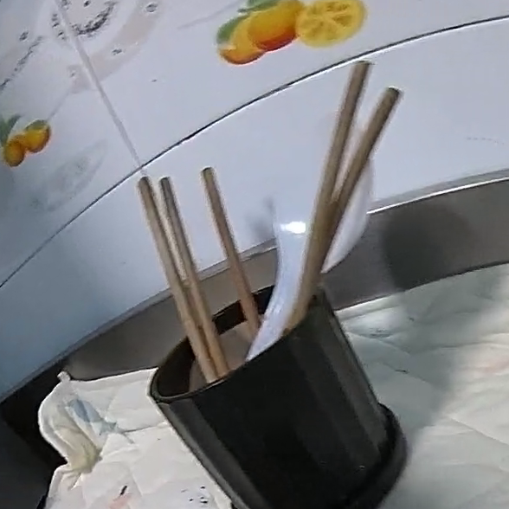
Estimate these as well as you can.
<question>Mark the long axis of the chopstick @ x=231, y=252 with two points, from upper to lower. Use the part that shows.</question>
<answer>x=205, y=168 and x=259, y=336</answer>
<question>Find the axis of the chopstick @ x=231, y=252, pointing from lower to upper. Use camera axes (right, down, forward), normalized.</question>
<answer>(-0.30, -0.81, 0.51)</answer>
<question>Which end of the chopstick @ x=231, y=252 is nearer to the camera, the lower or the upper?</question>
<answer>Lower</answer>
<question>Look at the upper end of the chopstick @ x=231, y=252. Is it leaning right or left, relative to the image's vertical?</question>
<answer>Left</answer>
